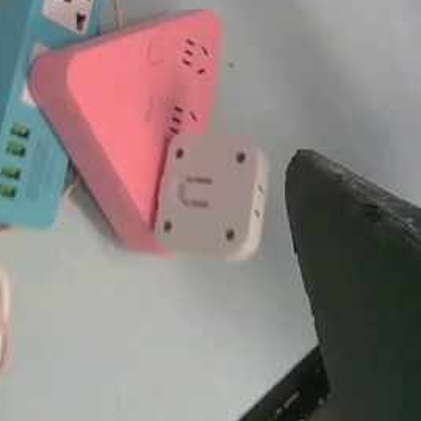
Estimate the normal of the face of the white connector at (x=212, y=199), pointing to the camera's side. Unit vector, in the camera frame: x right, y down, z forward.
x=-0.42, y=-0.12, z=-0.90
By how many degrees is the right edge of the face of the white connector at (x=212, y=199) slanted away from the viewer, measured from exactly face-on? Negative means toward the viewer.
-25
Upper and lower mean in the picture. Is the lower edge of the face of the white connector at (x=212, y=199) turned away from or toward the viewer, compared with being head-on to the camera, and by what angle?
8 deg toward
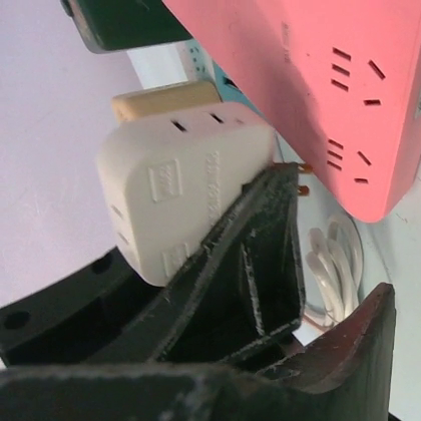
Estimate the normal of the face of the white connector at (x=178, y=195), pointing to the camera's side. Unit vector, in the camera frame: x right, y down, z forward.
x=0.49, y=0.55, z=-0.67
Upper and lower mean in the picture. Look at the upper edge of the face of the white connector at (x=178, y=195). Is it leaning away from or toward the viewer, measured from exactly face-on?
toward
